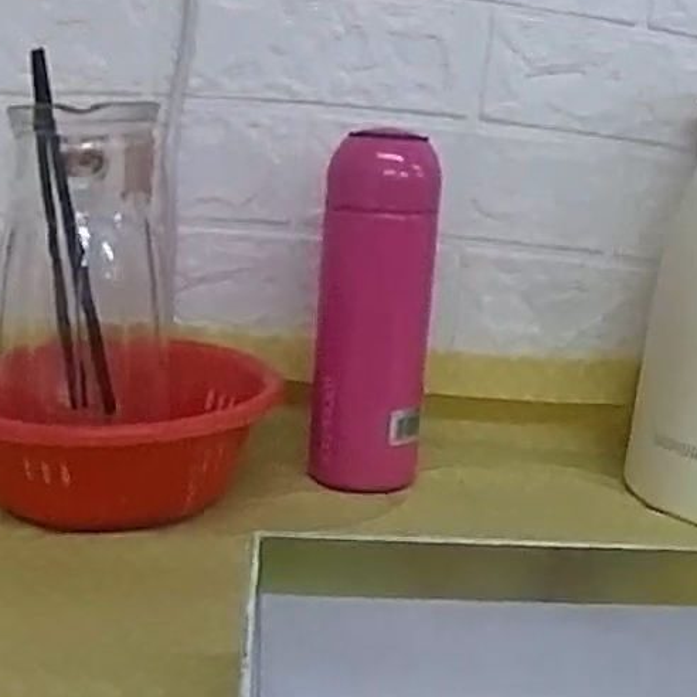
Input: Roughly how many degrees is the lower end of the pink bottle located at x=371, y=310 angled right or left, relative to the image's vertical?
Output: 5° left
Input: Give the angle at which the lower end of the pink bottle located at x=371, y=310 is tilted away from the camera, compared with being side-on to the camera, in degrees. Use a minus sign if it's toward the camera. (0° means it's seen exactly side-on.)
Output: 10
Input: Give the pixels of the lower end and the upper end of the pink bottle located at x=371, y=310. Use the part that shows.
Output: x=356, y=491 and x=388, y=130
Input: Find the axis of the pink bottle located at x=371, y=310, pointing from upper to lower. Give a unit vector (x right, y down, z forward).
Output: (-0.07, 0.98, 0.20)
